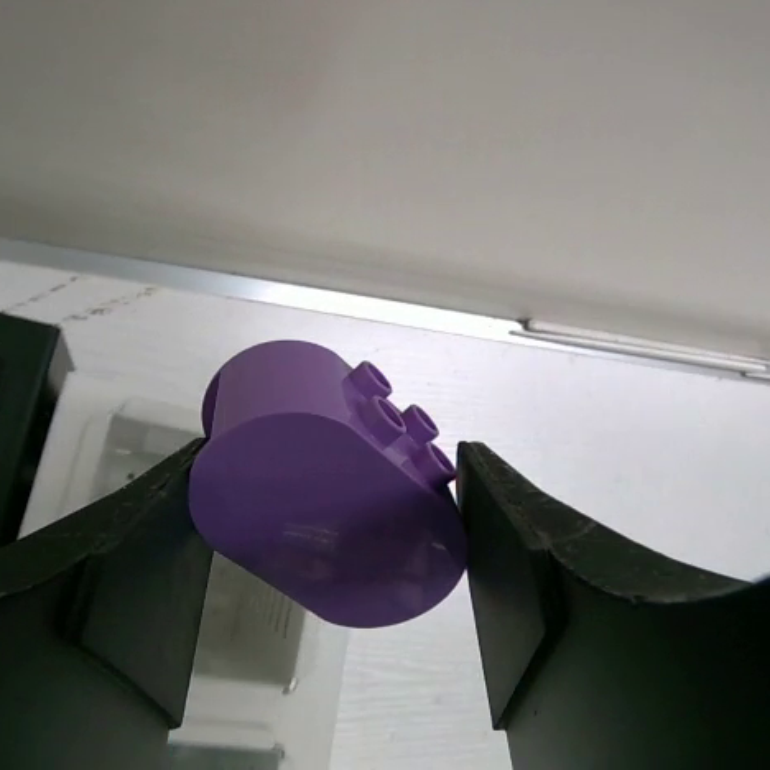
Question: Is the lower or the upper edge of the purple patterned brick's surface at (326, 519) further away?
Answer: the lower edge

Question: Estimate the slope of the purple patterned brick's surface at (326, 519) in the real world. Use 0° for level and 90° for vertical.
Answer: 43 degrees

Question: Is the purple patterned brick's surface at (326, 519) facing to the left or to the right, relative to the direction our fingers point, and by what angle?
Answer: 2 degrees to the right

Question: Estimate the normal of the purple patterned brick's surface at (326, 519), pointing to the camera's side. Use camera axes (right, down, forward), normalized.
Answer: [0.07, 0.45, -0.89]

